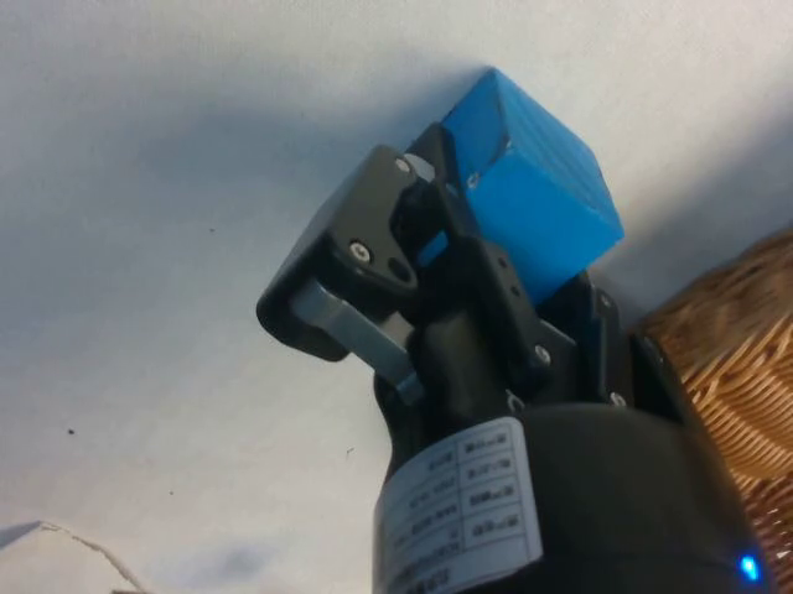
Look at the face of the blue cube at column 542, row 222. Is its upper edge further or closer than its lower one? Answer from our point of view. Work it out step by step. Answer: Normal (right, down, forward): x=0.06, y=0.64, z=-0.77
Result: Closer
